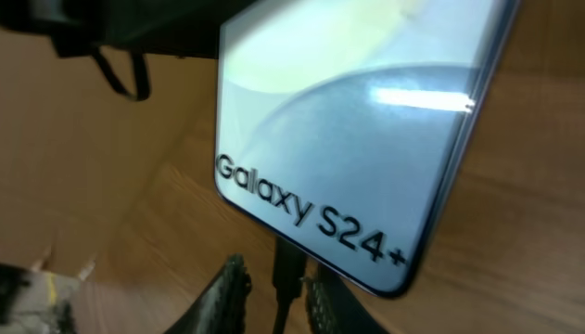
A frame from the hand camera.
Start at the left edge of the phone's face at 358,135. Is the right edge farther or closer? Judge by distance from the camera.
Closer
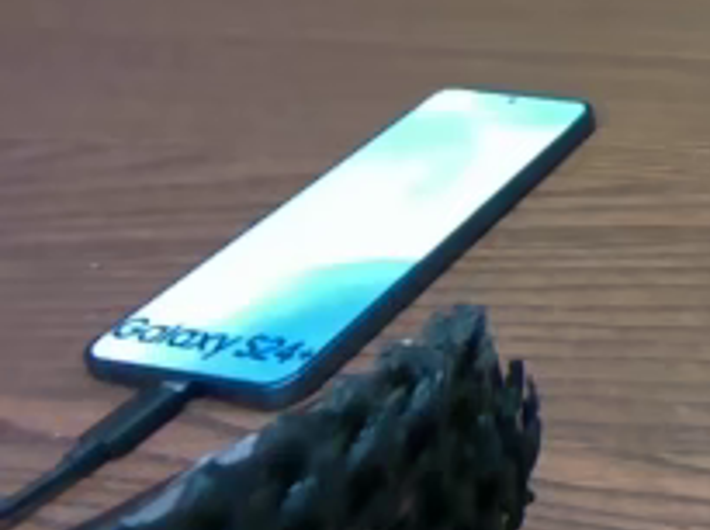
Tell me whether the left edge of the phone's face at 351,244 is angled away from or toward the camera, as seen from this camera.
Away
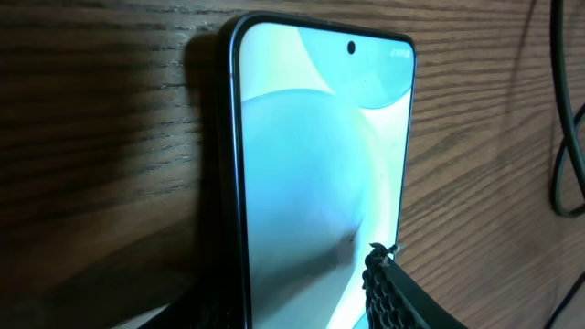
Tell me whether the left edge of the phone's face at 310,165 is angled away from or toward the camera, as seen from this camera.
Toward
